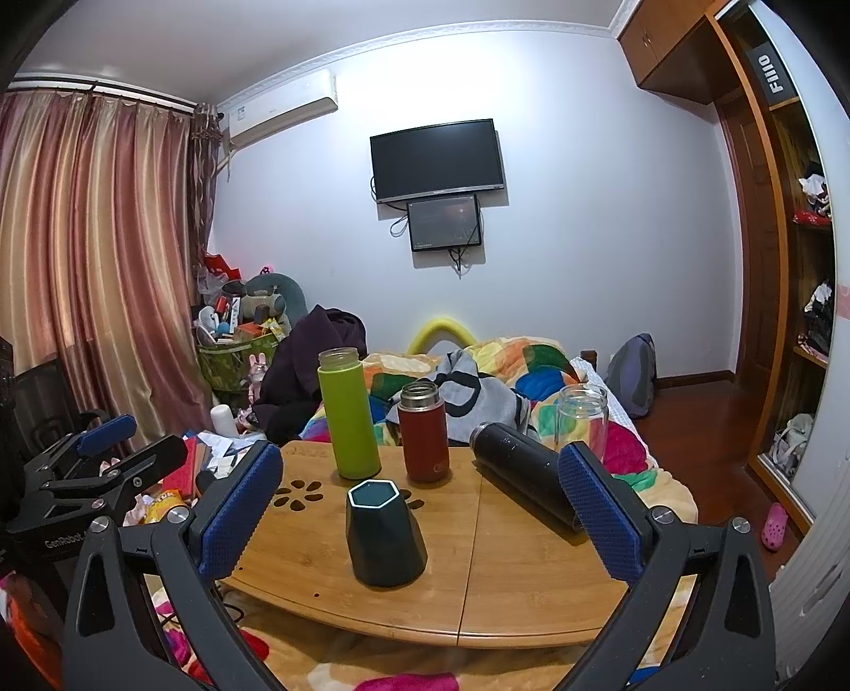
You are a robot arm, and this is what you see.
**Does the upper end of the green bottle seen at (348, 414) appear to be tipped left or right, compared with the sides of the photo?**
Left

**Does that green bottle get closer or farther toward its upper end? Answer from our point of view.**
Closer

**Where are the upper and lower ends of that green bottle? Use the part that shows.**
(334, 348) and (363, 480)

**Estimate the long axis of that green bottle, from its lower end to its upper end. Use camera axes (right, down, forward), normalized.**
(-0.13, -0.97, -0.19)

